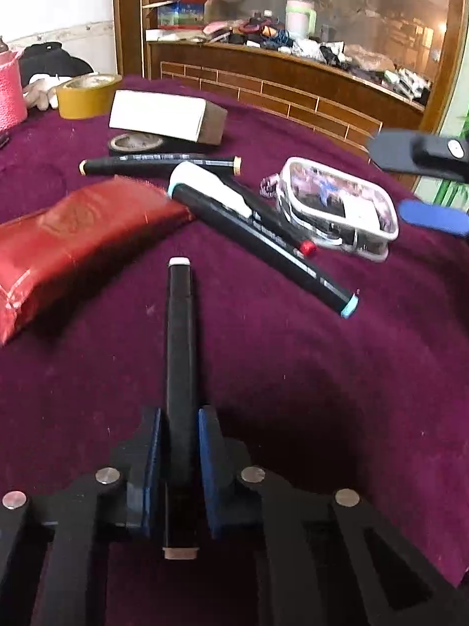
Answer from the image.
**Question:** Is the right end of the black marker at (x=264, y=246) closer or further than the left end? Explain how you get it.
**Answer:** Ends: right (x=353, y=312); left (x=170, y=189)
Axis, left to right (right, down, forward): x=0.77, y=0.60, z=-0.21
Result: closer

